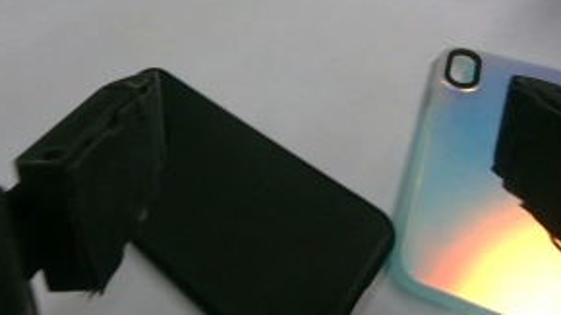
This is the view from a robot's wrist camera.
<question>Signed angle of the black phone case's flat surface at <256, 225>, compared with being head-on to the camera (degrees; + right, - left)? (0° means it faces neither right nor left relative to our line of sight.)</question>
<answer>-5</answer>
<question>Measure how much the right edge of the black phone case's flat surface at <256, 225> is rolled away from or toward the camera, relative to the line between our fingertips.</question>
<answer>1° toward.</answer>
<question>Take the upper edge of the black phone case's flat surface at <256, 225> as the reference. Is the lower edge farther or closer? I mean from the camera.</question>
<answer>Closer.</answer>
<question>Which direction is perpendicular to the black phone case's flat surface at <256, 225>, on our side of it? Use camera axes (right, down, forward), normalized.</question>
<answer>[-0.03, -0.50, -0.86]</answer>
